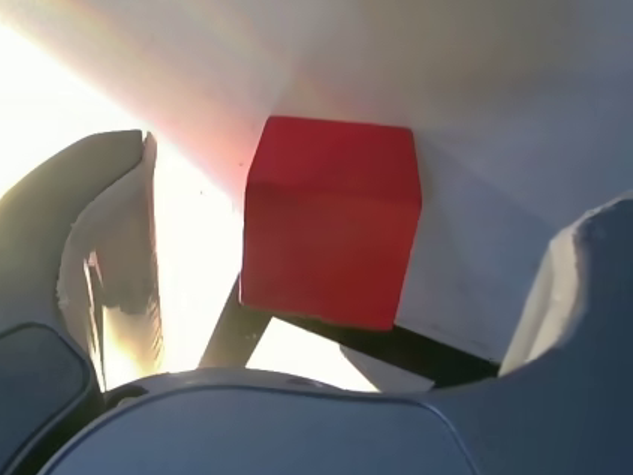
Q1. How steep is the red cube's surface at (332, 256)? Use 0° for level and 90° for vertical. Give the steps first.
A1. Normal (right, down, forward): x=-0.07, y=0.56, z=-0.83
Up: x=-0.08, y=0.57, z=-0.82
Result: 1 degree

